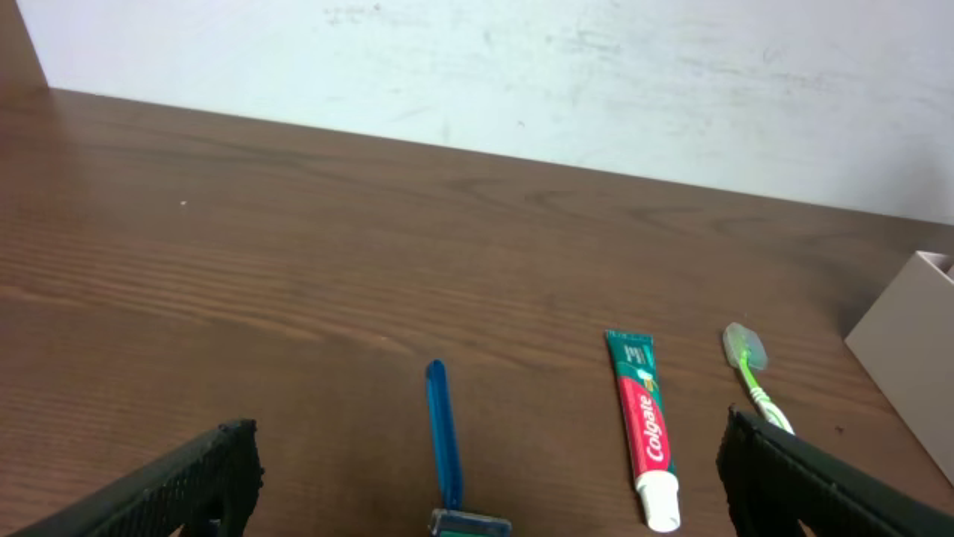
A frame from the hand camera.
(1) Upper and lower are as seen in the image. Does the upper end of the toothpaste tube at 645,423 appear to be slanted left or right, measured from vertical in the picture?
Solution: Left
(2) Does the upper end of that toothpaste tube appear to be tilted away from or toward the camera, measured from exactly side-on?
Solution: Away
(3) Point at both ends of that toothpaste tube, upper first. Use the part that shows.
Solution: 628,328 and 665,531
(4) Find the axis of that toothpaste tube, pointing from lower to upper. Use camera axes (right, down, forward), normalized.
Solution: x=0.12, y=-0.59, z=0.80
